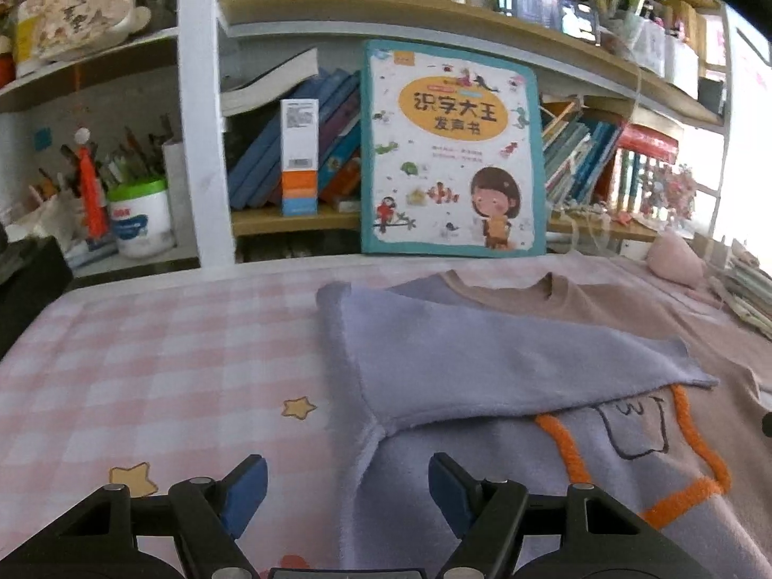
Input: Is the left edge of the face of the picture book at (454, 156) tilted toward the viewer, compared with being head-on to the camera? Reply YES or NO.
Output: YES
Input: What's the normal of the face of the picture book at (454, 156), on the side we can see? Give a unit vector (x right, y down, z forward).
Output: x=0.19, y=0.07, z=-0.98
